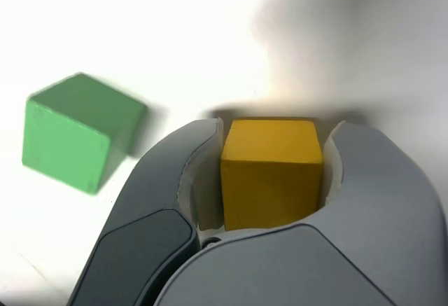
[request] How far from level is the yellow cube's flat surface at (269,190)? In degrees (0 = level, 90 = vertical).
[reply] 5 deg
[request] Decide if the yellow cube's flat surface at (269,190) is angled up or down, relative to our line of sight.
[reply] down
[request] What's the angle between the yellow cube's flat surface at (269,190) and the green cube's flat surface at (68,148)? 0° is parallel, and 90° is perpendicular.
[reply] 4 deg
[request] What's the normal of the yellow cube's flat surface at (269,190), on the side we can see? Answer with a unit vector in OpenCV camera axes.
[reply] [-0.13, 0.46, -0.88]
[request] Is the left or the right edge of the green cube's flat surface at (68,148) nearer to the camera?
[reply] right
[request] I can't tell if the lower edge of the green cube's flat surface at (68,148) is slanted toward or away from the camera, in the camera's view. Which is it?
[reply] away
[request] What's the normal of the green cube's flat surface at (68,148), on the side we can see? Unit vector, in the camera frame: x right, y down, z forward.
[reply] [-0.09, 0.51, -0.86]
